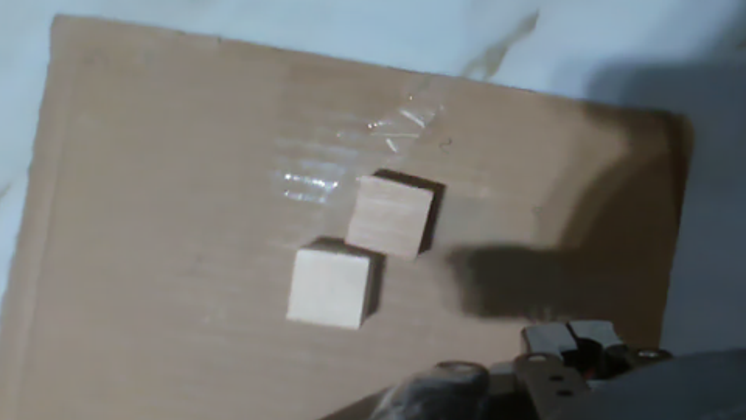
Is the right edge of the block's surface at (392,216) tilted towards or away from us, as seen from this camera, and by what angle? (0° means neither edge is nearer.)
towards us by 5 degrees

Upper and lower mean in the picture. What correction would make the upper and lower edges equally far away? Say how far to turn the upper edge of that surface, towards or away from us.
turn it away from us by 1 degree

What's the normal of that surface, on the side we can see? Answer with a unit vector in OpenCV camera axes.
[-0.11, 0.00, -0.99]

